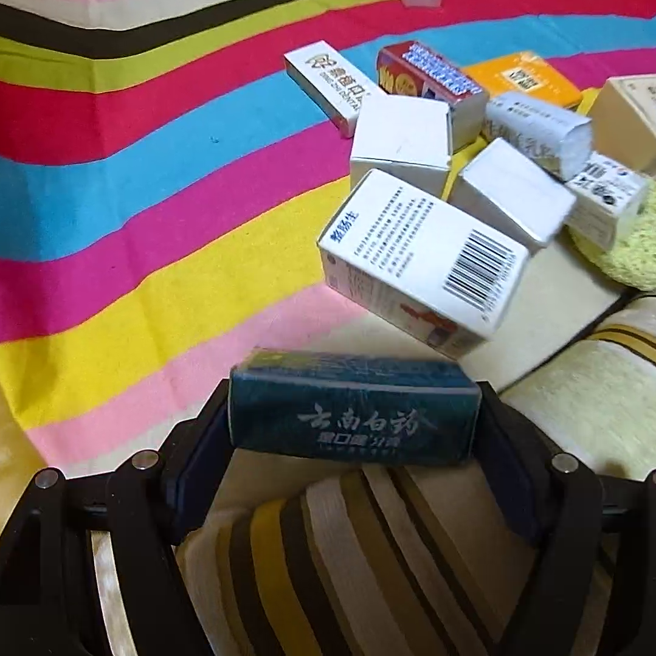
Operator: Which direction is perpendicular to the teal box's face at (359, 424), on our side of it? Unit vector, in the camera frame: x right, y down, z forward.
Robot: x=-0.09, y=0.19, z=-0.98
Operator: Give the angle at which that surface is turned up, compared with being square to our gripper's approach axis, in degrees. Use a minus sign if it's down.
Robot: 11
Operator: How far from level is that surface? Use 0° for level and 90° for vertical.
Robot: 26 degrees
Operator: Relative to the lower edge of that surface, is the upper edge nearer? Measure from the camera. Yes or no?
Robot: Yes
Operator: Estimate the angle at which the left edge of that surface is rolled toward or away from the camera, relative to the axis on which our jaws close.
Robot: 2 degrees away
